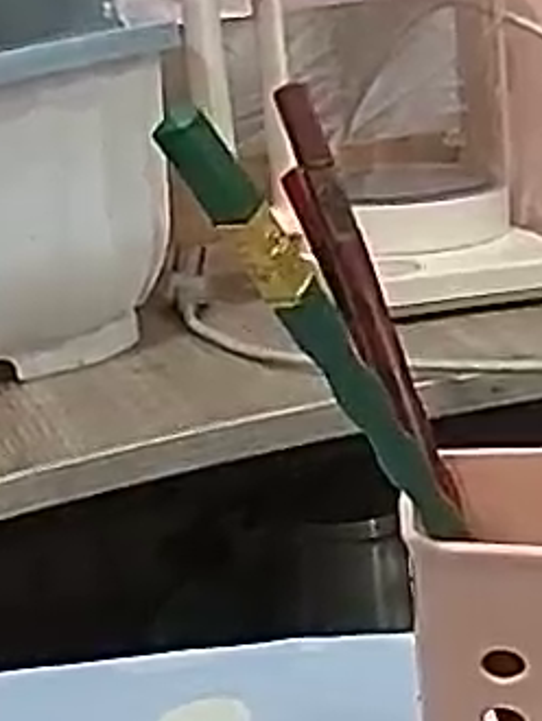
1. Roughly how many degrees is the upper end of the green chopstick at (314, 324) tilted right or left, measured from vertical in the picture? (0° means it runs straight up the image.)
Left by 33 degrees.
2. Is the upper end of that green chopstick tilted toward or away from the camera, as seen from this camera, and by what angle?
Toward by 34 degrees.
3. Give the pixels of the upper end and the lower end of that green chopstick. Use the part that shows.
(171, 111) and (451, 543)
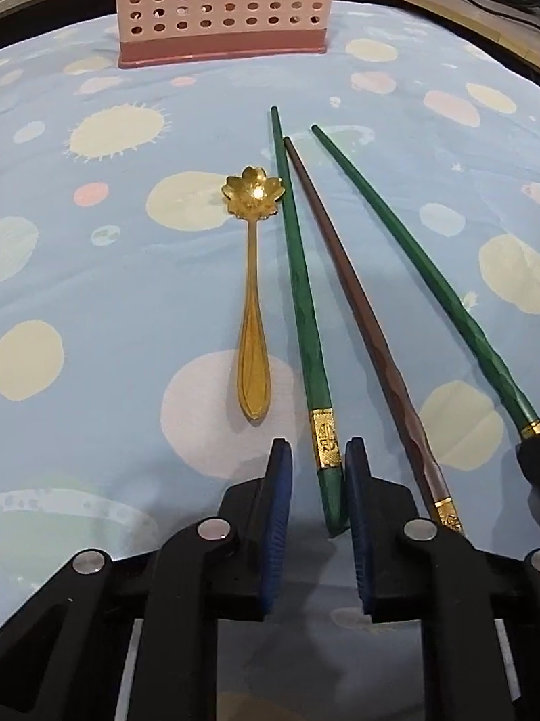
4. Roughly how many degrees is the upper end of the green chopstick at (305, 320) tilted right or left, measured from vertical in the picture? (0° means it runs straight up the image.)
Left by 9 degrees.
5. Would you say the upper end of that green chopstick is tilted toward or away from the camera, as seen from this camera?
Away.
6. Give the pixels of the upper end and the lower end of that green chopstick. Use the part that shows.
(274, 106) and (339, 535)
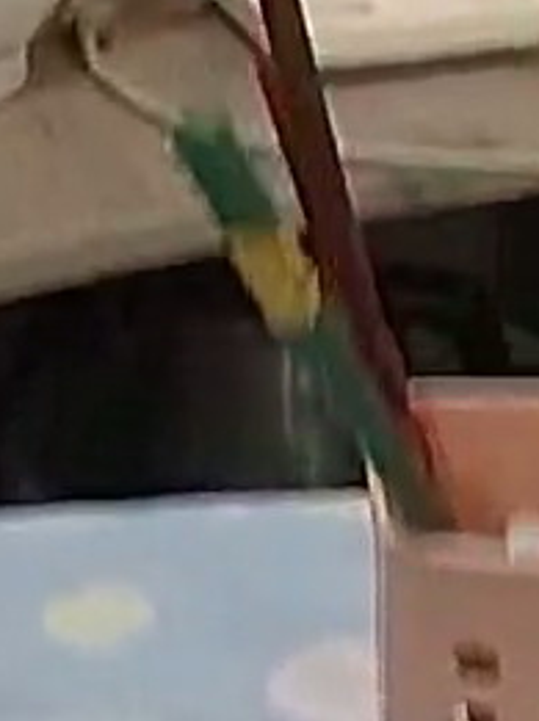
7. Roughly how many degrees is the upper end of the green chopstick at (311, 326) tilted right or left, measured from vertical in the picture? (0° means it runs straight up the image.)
Left by 31 degrees.
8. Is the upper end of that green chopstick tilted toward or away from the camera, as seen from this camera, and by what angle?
Toward by 47 degrees.
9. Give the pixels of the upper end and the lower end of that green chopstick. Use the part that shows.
(185, 117) and (439, 534)
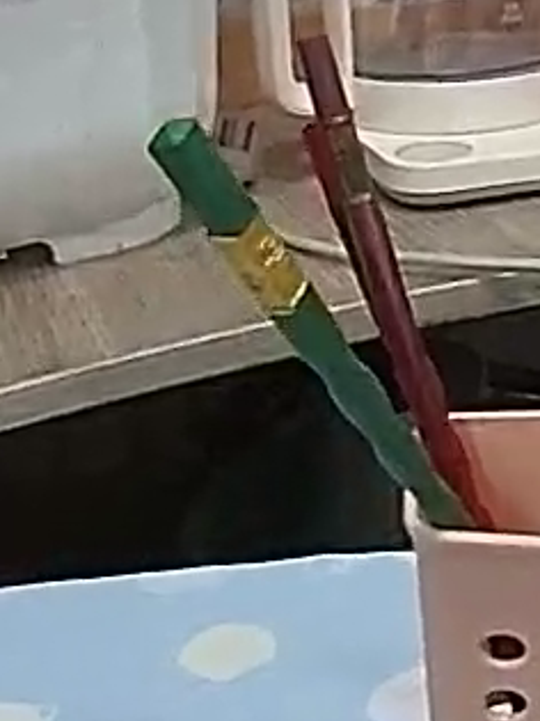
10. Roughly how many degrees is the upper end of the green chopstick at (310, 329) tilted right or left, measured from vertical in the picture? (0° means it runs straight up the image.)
Left by 36 degrees.
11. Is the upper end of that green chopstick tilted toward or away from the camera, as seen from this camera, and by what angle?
Toward by 37 degrees.
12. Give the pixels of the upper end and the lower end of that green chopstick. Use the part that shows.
(163, 125) and (458, 534)
